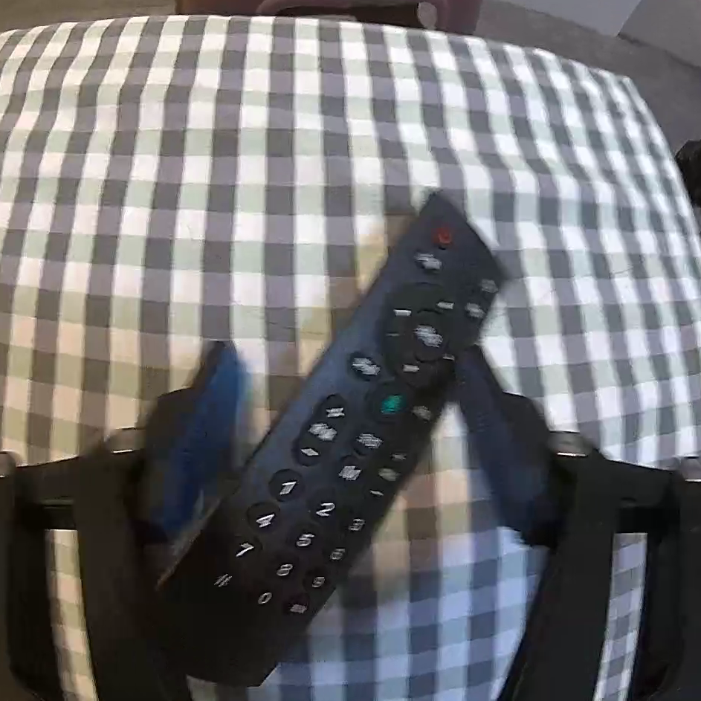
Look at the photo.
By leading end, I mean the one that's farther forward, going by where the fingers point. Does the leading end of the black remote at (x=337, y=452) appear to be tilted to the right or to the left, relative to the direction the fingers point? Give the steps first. Ends: upper (x=477, y=214); lower (x=177, y=668)
Axis, lower to upper (right, down, forward): x=0.52, y=-0.80, z=0.32
Fingers: x=-0.01, y=-0.49, z=0.87
Result: Right.
